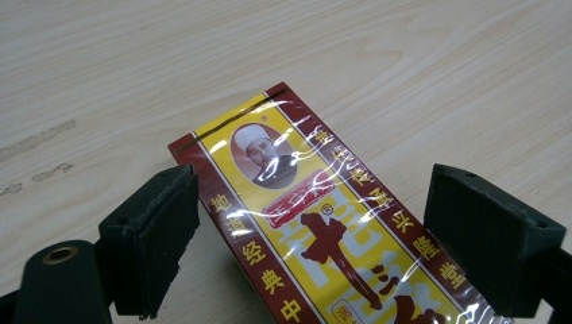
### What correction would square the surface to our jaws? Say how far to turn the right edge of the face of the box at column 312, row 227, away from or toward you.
turn it away from me by 2°

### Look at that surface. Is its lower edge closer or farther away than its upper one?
closer

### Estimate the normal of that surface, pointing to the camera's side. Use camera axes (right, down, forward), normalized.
[-0.03, -0.44, -0.90]

